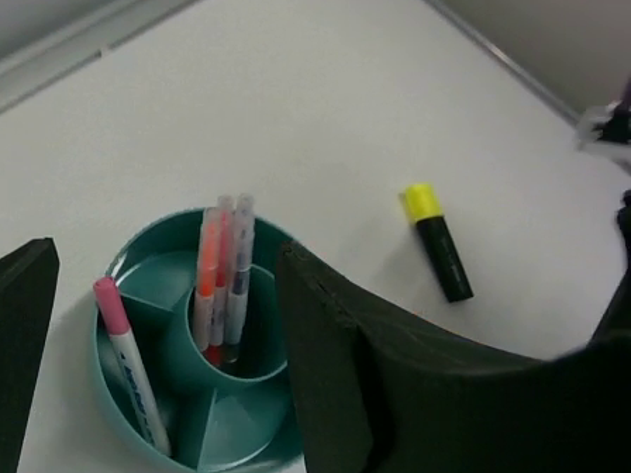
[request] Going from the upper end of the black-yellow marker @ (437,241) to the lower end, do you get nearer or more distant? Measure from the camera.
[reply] Nearer.
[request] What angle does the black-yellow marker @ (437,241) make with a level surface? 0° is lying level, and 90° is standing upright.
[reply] 2°.
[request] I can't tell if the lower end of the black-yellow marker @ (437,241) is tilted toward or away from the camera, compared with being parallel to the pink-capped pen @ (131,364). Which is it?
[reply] Toward.
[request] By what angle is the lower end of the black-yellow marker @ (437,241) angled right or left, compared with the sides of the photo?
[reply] 22° right.
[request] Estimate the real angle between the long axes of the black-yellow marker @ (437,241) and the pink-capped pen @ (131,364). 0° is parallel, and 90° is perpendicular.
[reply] 36°.
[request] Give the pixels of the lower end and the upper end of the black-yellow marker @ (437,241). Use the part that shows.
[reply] (461,301) and (413,183)
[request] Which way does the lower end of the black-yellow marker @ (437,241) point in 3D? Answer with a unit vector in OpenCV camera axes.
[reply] (0.28, 0.93, -0.26)
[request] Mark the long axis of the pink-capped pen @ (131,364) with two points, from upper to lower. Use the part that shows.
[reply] (100,278) and (164,458)
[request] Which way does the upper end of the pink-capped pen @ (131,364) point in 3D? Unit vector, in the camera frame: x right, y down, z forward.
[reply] (-0.21, -0.91, -0.36)
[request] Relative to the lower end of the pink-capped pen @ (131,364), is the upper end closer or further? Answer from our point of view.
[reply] Closer.
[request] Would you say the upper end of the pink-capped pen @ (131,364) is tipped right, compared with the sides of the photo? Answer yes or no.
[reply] No.
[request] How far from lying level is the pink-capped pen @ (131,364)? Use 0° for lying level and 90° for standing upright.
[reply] 34°.
